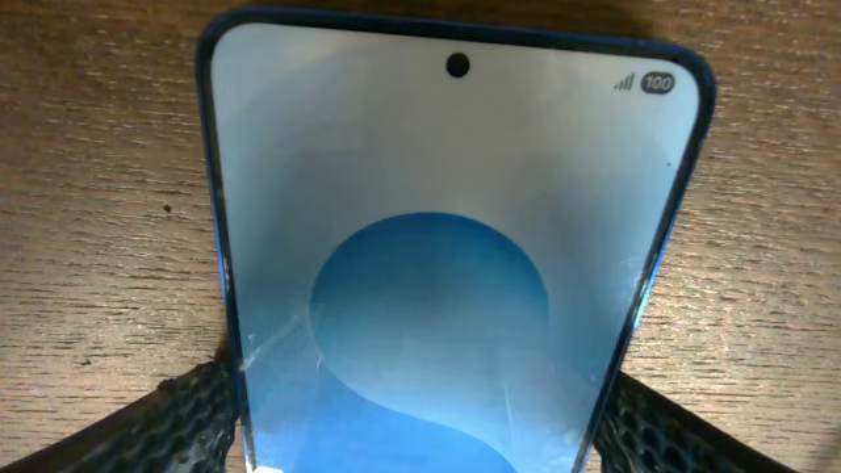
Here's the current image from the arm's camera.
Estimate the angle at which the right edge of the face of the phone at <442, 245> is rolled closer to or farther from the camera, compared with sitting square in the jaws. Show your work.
Normal (right, down, forward): [-0.03, 0.43, -0.90]
Line between the fingertips: [1.00, 0.01, 0.00]
Result: 1° closer
